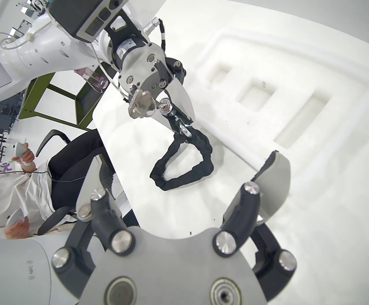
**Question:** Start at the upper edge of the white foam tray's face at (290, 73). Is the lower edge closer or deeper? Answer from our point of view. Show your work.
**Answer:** Normal (right, down, forward): x=-0.50, y=-0.14, z=-0.86
Result: closer

